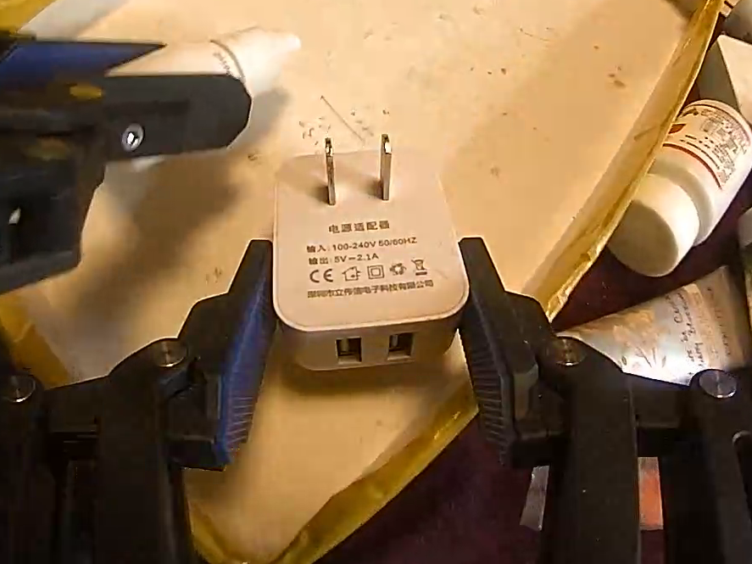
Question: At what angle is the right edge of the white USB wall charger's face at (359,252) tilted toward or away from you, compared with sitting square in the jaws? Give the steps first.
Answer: Normal (right, down, forward): [-0.01, -0.50, -0.86]
Line between the fingertips: [1.00, 0.00, 0.03]
Result: toward by 2°

